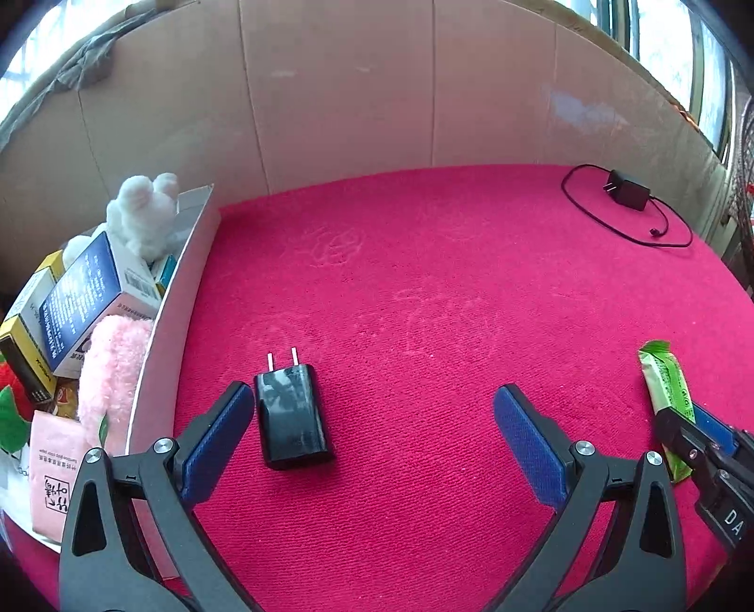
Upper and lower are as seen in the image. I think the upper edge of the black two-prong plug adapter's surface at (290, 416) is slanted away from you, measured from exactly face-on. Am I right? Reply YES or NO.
YES

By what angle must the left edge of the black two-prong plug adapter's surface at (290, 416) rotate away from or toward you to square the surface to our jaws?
0 deg.

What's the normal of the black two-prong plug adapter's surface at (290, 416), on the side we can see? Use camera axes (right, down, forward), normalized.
x=0.01, y=-0.66, z=-0.75

